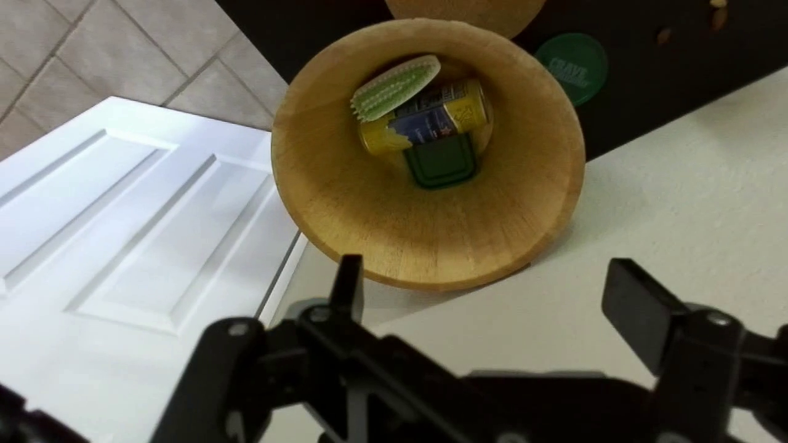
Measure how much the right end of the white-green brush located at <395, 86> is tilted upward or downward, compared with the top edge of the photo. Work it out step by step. Ends: right <437, 58>; left <354, 113>
Result: Up by 34°.
